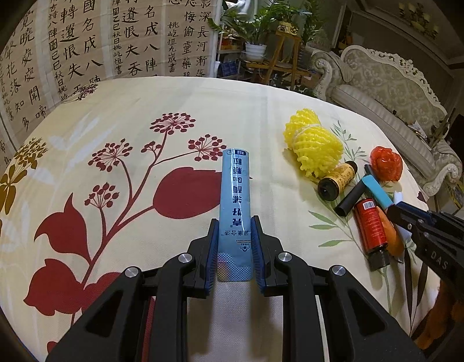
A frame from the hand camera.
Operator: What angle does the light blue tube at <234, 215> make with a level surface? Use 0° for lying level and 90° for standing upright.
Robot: 26 deg
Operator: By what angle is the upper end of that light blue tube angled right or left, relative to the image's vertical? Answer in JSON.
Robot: {"direction": "right", "degrees": 1}
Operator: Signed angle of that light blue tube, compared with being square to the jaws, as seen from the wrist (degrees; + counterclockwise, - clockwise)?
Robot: -1
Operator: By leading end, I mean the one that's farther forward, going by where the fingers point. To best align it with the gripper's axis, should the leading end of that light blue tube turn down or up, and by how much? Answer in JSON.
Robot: {"turn": "down", "degrees": 61}
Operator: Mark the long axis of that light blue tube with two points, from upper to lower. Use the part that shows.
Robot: <236, 148> and <233, 281>
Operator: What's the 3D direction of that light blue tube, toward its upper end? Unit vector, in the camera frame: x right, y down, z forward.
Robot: [0.02, -0.97, 0.23]
